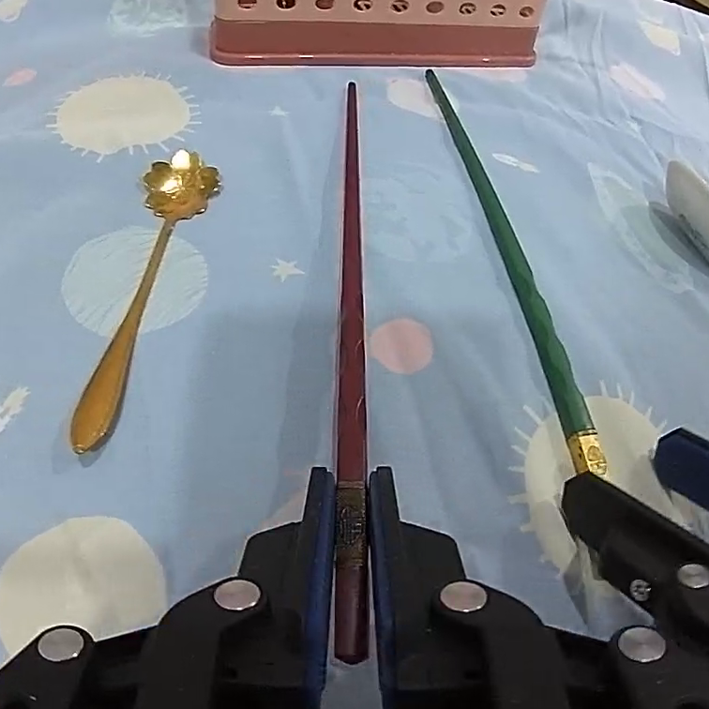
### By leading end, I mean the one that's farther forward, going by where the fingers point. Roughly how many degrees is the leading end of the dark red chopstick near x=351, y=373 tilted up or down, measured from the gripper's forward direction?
32° up

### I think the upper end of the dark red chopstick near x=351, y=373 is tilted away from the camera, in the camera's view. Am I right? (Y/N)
Y

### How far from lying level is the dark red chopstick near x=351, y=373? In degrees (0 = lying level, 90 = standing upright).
7°

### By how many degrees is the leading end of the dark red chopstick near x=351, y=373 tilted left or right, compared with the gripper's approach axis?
0°

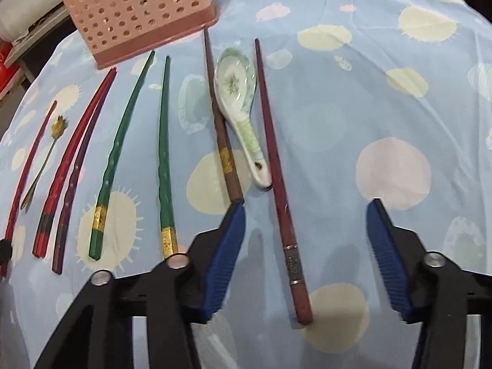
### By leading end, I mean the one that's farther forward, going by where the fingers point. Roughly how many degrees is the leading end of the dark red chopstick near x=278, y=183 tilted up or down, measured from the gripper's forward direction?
35° up

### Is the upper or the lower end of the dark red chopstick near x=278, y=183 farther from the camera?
the upper end

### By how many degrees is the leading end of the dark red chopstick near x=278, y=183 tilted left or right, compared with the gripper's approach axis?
14° left

